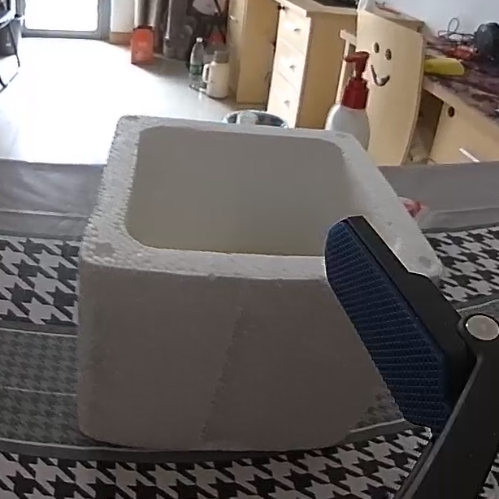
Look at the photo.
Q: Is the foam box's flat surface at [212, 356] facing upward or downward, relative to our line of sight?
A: down
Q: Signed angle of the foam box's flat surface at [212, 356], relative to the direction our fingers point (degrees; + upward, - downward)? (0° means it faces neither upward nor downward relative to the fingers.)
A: -3
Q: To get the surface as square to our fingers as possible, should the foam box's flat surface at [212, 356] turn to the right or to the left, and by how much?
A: turn it right by 7 degrees
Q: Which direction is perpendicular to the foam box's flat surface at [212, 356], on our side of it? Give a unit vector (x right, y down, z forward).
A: x=0.12, y=0.62, z=-0.78
